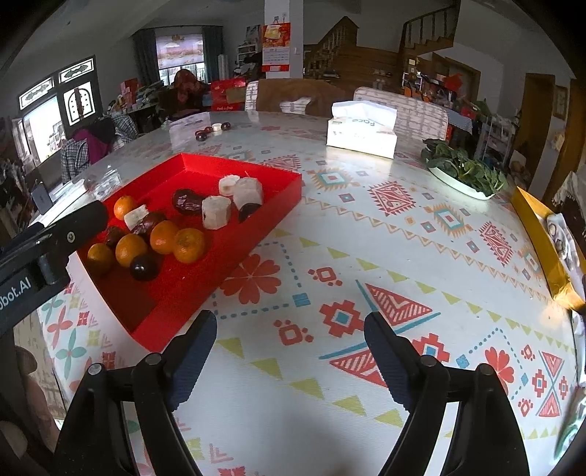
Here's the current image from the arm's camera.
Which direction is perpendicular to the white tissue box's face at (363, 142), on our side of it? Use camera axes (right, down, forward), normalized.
[-0.29, 0.62, -0.73]

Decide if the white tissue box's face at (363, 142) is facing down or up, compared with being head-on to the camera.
down

